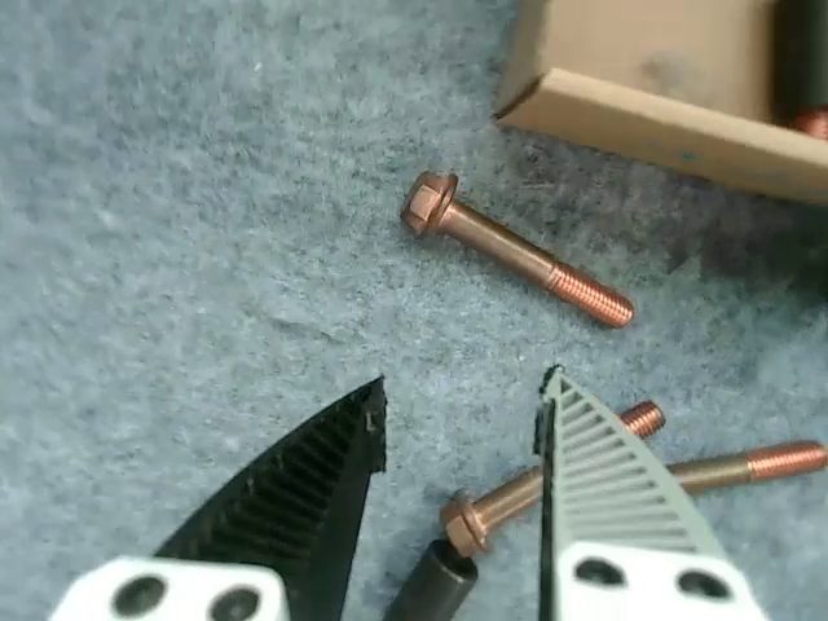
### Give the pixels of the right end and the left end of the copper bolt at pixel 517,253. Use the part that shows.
631,319 and 409,190

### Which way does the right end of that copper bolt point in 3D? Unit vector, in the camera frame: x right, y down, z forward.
(0.87, 0.48, 0.15)

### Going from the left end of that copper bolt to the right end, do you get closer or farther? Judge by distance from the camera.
Farther

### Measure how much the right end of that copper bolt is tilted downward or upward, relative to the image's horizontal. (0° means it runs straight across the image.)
30 degrees downward

